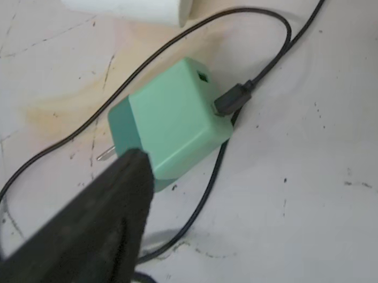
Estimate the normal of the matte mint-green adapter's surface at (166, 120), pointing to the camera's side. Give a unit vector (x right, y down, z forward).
(-0.44, -0.08, -0.89)
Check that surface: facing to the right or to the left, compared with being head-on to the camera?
To the left.
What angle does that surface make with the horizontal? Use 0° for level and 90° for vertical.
1°.
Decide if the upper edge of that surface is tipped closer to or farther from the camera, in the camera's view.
Farther from the camera.
